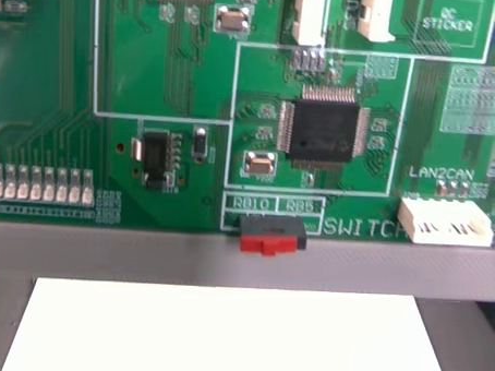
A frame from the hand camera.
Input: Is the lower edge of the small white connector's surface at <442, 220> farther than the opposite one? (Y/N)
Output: N
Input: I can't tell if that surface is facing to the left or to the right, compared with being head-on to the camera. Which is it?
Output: to the right
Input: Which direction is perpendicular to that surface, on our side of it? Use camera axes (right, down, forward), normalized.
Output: (0.20, -0.38, -0.90)
